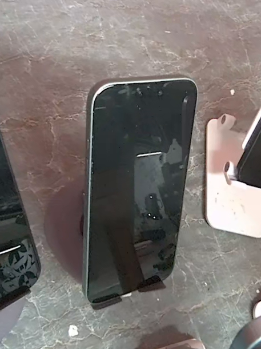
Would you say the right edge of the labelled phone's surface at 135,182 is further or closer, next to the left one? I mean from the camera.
Further.
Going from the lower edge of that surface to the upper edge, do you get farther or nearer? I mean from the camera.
Nearer.
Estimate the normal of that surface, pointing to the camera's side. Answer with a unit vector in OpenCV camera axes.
x=0.45, y=0.45, z=-0.77
